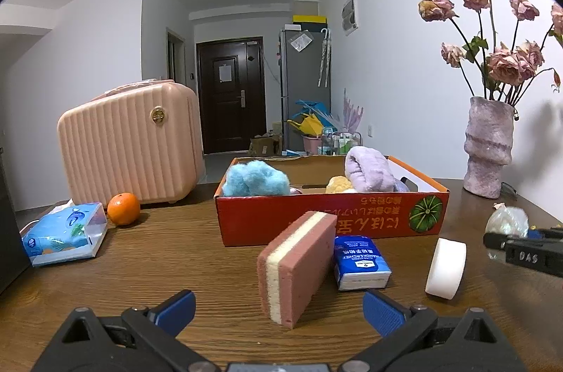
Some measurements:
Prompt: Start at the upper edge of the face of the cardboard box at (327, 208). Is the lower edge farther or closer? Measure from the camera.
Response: Farther

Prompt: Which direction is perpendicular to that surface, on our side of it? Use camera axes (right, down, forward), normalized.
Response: [0.06, 0.38, -0.92]

